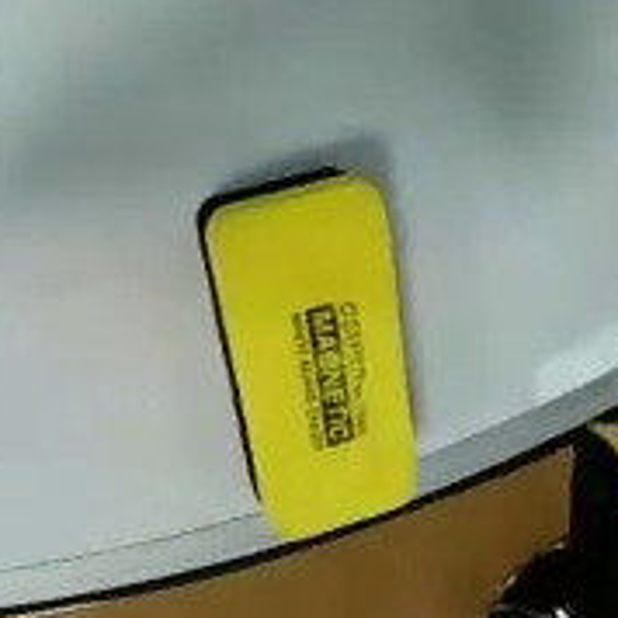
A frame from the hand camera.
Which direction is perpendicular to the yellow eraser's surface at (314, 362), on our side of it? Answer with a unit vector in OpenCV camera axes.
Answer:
x=0.27, y=0.32, z=-0.91
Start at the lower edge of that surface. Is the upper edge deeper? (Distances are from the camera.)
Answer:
No
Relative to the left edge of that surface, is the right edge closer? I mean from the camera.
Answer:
No
